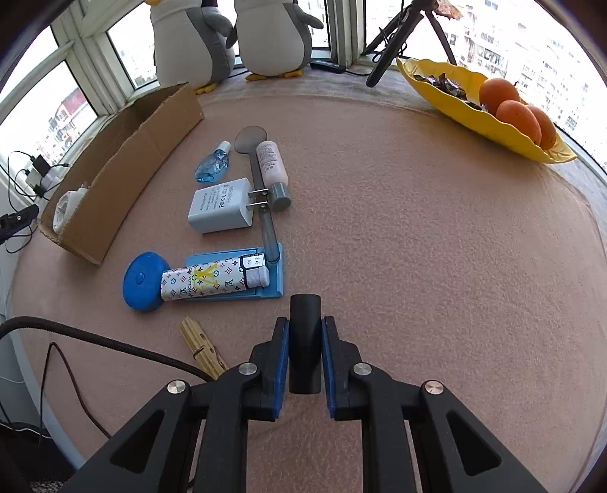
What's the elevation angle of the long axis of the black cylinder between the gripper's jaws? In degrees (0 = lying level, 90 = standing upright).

7 deg

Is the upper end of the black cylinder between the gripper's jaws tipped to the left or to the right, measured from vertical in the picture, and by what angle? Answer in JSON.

{"direction": "right", "degrees": 1}

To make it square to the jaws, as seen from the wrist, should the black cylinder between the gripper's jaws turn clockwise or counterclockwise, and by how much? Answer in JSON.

{"turn": "CCW", "degrees": 1}

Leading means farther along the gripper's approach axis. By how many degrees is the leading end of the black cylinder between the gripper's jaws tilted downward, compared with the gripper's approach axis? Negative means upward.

-58

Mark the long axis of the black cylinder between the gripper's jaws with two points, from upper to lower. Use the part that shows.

(306,294) and (304,394)

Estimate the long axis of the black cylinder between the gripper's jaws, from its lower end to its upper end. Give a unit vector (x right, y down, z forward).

x=0.02, y=-0.93, z=0.37

